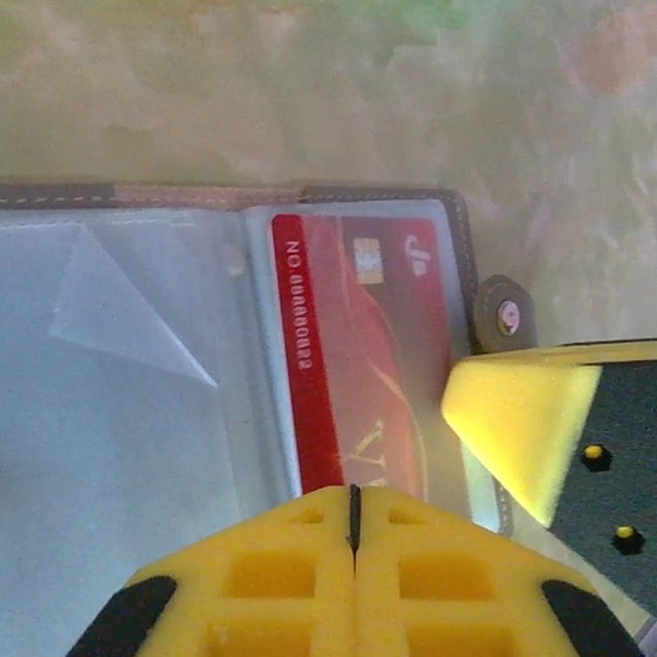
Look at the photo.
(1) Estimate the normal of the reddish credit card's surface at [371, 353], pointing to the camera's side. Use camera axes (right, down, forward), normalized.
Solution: x=0.68, y=-0.07, z=-0.73
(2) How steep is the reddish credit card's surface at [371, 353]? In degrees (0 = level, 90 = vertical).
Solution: 6 degrees
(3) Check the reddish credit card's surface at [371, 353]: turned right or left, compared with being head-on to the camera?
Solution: right
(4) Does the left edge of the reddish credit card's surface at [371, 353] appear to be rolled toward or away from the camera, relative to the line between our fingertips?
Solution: toward the camera
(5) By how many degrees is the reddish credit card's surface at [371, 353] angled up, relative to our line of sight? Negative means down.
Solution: 3
